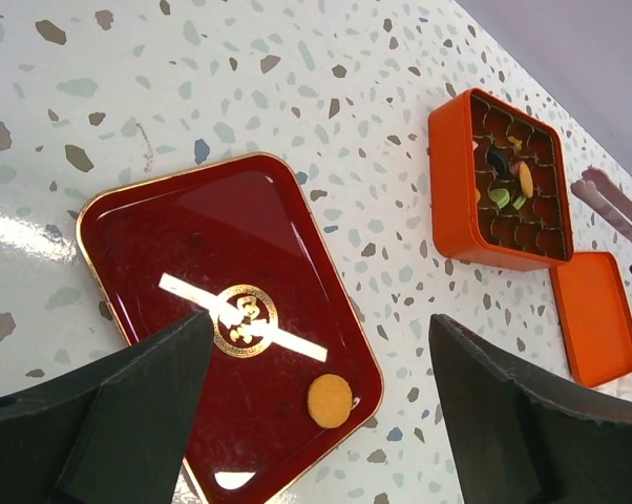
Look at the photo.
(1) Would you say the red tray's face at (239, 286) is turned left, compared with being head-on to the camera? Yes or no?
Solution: no
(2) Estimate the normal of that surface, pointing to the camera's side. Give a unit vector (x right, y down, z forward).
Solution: (0.48, -0.20, -0.86)
